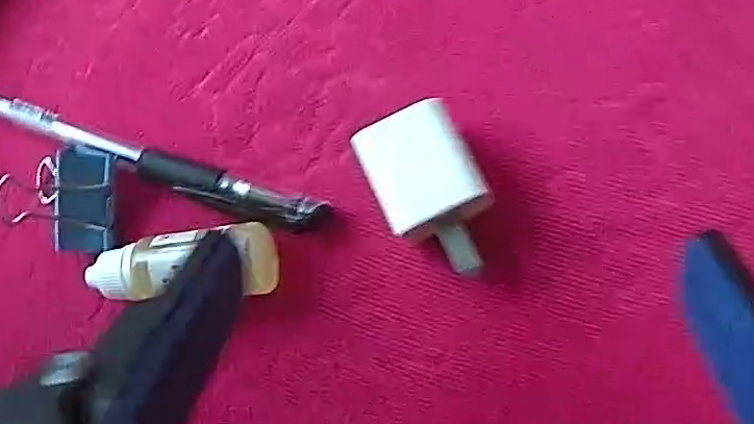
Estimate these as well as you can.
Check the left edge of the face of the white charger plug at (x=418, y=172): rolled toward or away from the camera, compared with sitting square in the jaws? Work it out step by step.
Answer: Normal (right, down, forward): (-0.31, -0.14, -0.94)
Line between the fingertips: (0.99, 0.02, -0.13)
Result: Away.
